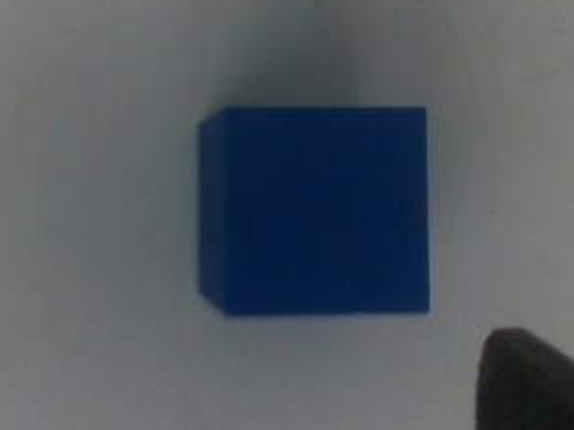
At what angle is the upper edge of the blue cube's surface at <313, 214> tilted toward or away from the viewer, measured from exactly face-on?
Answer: 1 deg away from the viewer
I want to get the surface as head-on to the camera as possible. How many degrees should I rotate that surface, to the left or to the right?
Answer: turn it 13 deg to the left
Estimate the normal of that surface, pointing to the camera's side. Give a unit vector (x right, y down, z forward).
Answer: [0.20, -0.02, -0.98]
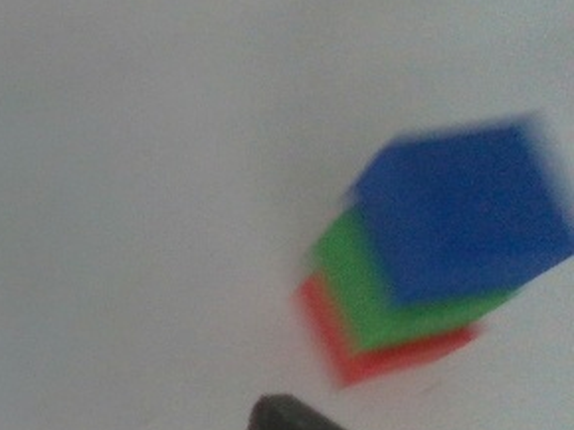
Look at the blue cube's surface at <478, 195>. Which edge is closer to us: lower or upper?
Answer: the lower edge
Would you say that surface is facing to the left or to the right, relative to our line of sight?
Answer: to the right
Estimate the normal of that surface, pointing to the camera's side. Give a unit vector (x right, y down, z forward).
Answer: [0.22, -0.35, -0.91]
